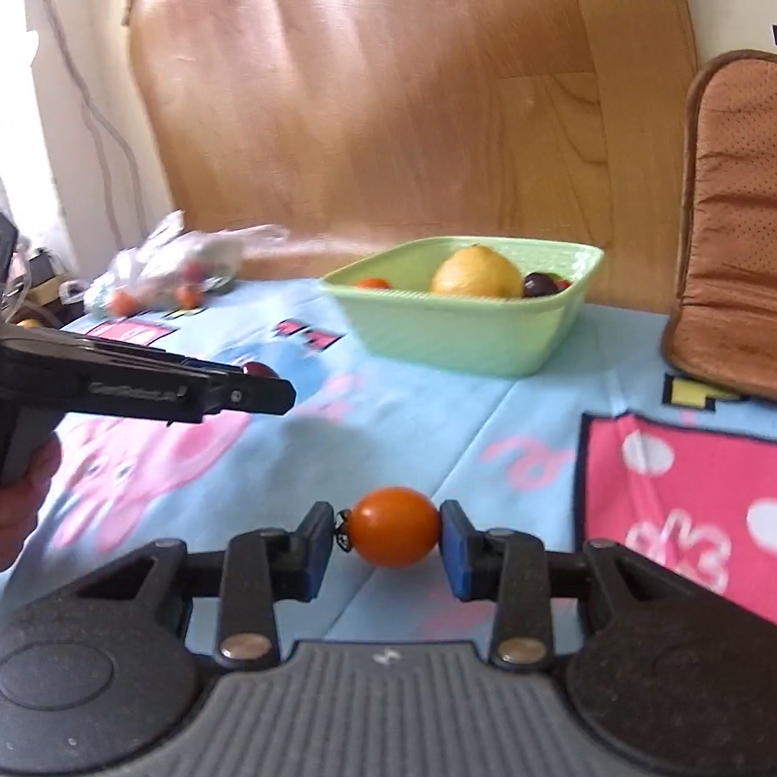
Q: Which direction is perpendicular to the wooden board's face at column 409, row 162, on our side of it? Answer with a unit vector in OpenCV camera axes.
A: (-0.55, 0.55, -0.63)
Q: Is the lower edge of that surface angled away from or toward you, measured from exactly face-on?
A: Away.
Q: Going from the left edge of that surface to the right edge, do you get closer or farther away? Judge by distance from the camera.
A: Closer.
